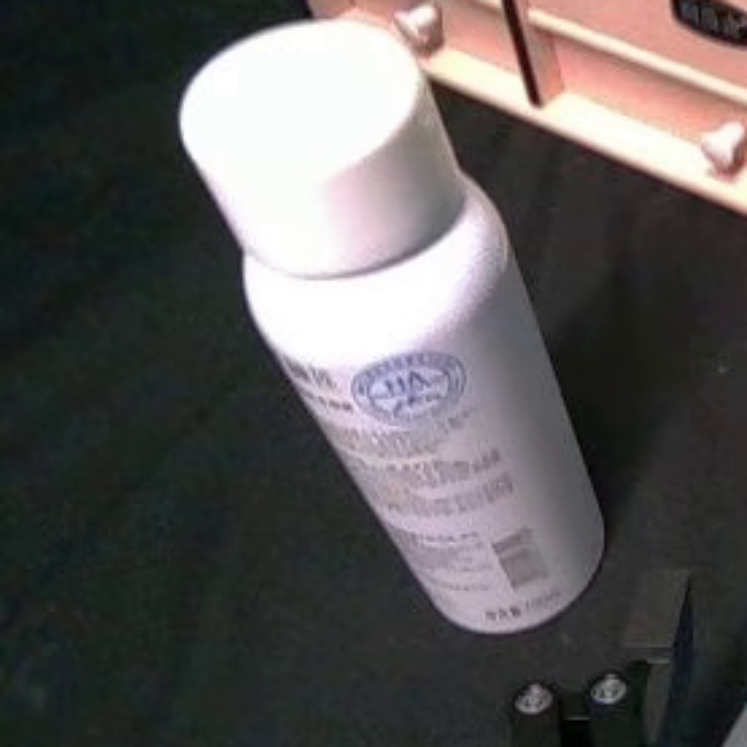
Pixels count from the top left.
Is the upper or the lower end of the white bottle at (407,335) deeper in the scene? lower
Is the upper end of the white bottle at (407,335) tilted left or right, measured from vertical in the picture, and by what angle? left by 25 deg
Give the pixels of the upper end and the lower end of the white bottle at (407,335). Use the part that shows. (264,31) and (544,620)
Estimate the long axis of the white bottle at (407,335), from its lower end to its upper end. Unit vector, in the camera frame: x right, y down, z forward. [-0.34, -0.68, -0.65]
